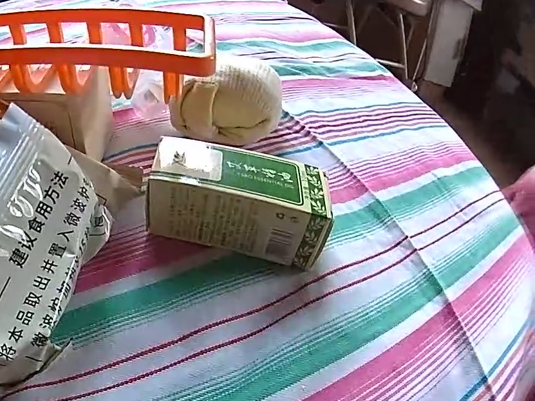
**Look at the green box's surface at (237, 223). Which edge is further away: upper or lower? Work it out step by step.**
Normal (right, down, forward): [0.00, 0.62, -0.78]
Result: lower

